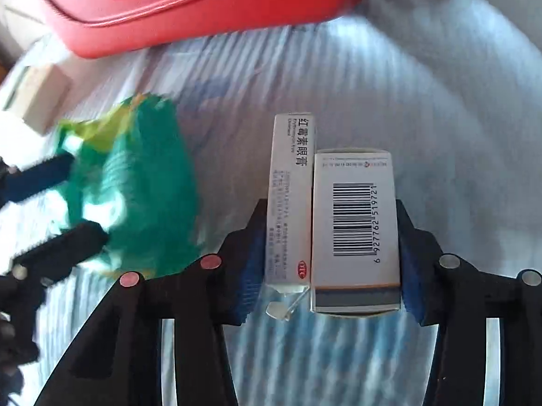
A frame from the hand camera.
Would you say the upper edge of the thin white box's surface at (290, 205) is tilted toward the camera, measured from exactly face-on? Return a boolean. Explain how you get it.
Normal (right, down, forward): (-0.20, -0.35, -0.91)
Result: false
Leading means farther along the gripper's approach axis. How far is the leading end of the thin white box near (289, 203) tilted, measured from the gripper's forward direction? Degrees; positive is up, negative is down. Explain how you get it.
Ends: upper (293, 112); lower (288, 294)
Axis, lower to upper (right, down, forward): (0.06, -0.94, 0.35)
Fingers: (0.19, -0.48, 0.85)
Result: 40
